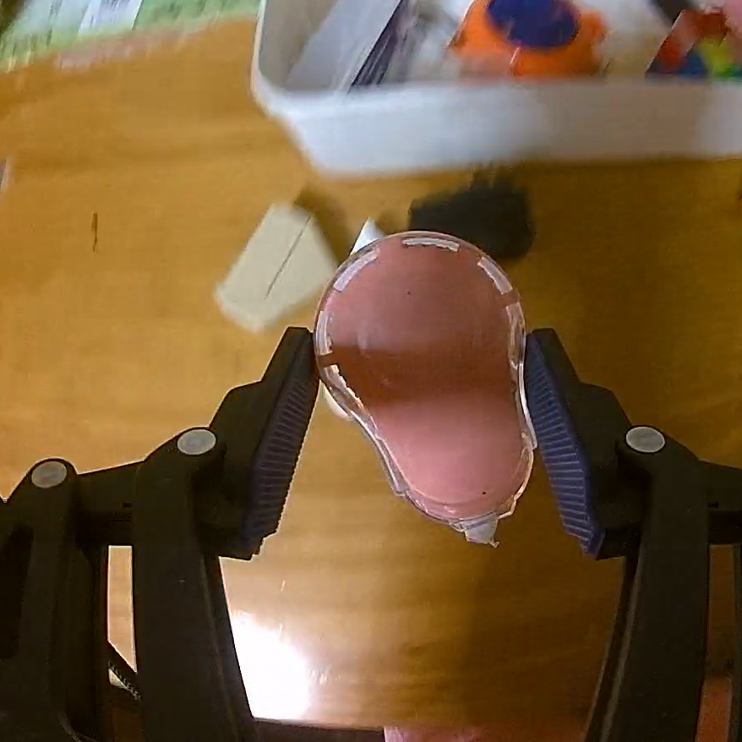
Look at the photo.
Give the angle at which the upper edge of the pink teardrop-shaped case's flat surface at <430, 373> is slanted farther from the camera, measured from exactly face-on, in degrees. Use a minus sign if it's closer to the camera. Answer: -10
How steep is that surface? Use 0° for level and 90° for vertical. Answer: 16 deg
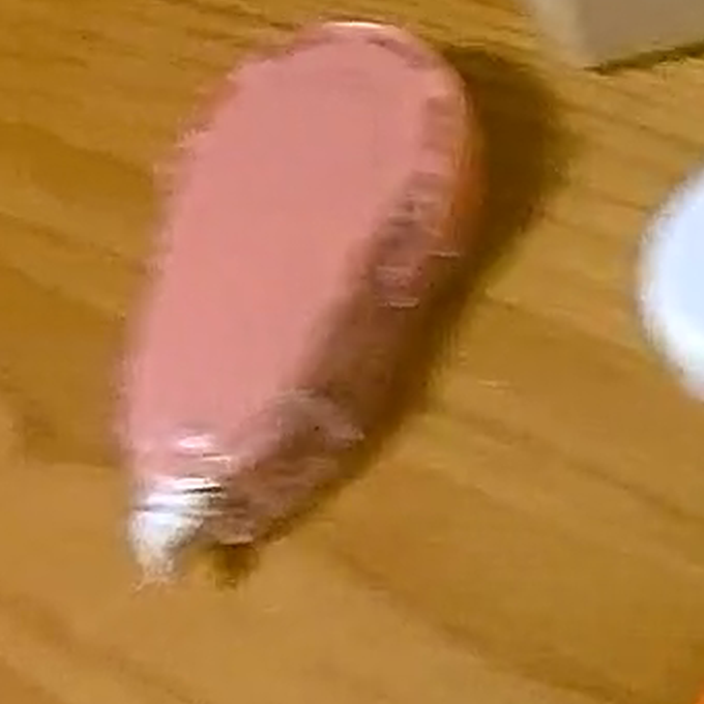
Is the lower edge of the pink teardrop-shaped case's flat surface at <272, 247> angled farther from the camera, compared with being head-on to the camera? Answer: No
